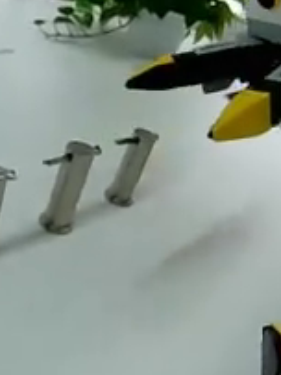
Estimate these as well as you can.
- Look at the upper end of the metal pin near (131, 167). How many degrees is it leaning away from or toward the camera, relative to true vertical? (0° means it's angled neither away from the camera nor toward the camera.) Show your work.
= Ends: upper (147, 129); lower (115, 204)
Axis, lower to upper (right, down, forward): [0.37, -0.81, -0.45]
Up: [0.36, -0.80, -0.48]
Result: 2 degrees away
